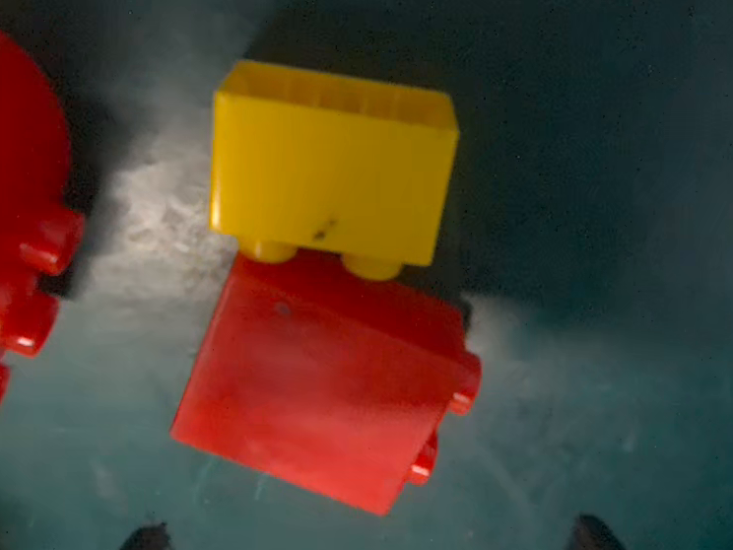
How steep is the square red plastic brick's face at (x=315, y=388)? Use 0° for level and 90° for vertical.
2 degrees
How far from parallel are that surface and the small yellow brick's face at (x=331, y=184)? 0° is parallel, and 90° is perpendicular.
1 degree
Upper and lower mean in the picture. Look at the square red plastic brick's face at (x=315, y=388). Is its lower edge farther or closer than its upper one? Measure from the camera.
Farther
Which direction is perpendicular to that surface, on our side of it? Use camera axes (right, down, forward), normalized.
(-0.02, 0.47, -0.88)
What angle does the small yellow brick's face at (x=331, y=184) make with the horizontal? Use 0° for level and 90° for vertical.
2 degrees
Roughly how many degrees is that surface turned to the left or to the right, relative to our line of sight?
4 degrees left
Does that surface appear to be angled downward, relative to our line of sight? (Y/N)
Y
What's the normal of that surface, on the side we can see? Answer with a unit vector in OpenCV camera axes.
(-0.02, 0.48, -0.88)
